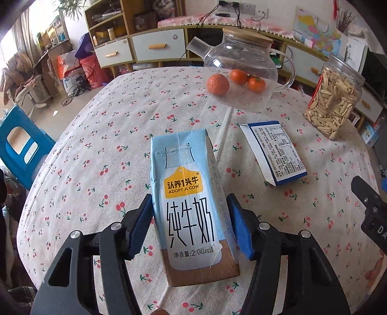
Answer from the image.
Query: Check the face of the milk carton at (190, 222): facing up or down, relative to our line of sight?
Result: Up.
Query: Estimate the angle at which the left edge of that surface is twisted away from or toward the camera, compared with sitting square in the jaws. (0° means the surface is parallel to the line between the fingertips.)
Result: 5 degrees away from the camera.
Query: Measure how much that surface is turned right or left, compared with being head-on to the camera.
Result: 4 degrees left.
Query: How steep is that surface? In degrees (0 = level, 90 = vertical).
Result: 1 degree.
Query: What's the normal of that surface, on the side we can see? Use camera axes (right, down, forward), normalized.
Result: x=-0.06, y=-0.54, z=-0.84
